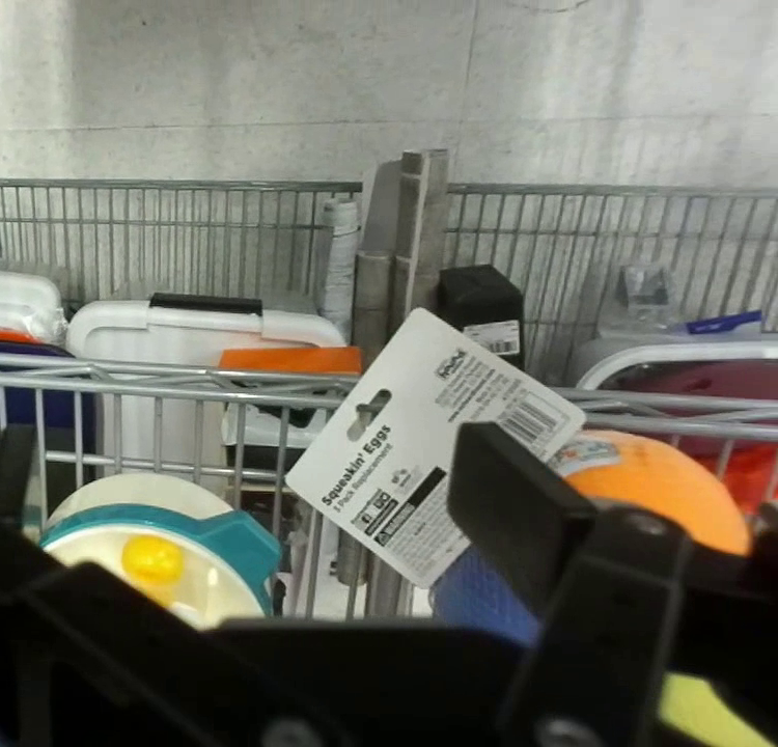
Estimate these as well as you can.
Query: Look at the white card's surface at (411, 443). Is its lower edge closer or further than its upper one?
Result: further
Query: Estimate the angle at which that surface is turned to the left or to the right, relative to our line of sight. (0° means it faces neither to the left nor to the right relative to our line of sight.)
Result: 9 degrees left
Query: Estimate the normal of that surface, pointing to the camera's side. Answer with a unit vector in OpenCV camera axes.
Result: x=-0.17, y=0.16, z=-0.97
